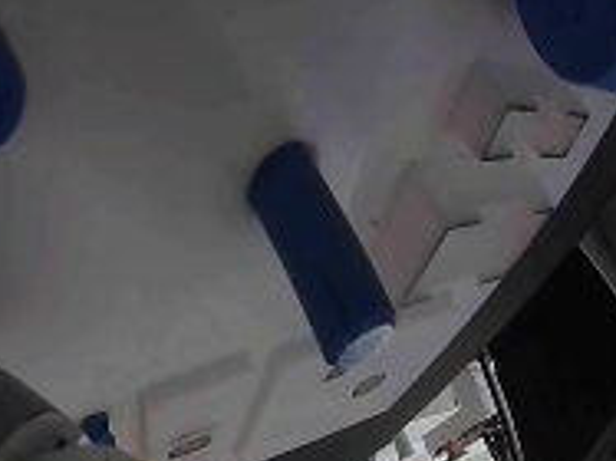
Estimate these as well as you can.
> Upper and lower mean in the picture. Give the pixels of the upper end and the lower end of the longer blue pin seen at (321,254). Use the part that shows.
(268,157) and (366,357)
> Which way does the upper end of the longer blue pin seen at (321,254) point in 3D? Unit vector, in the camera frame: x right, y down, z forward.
x=-0.47, y=-0.74, z=0.48
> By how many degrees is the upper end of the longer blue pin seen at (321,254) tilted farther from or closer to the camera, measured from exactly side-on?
27 deg farther from the camera
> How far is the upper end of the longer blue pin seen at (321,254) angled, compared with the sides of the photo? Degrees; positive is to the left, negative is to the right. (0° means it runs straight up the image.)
26
